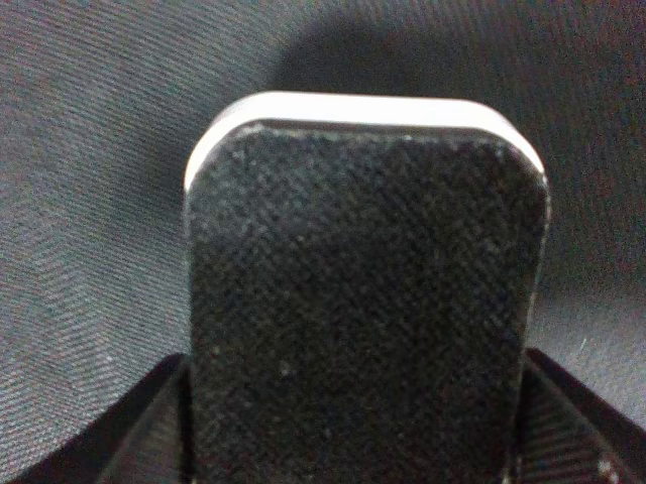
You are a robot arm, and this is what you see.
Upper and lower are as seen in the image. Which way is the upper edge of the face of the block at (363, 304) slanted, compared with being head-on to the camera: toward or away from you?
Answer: toward me
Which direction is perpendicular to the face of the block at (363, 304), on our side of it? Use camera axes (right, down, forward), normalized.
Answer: [-0.01, 0.26, -0.96]
